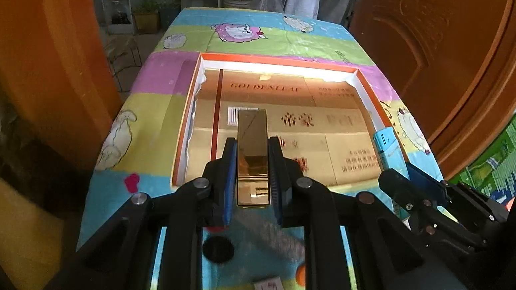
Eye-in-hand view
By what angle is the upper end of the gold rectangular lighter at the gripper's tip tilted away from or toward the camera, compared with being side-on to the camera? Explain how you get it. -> Ends: upper [253, 109]; lower [250, 206]
Axis, lower to upper (right, down, forward): [0.02, -0.96, 0.29]
Result: 14 degrees away
